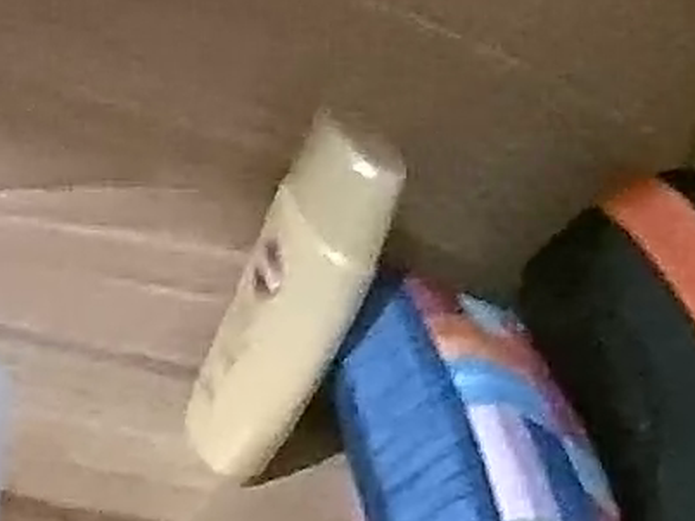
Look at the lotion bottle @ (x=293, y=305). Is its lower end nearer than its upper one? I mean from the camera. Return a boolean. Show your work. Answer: Ends: lower (x=205, y=473); upper (x=368, y=131)
Axis, upper to lower (right, down, forward): x=-0.43, y=0.81, z=0.40
Result: false
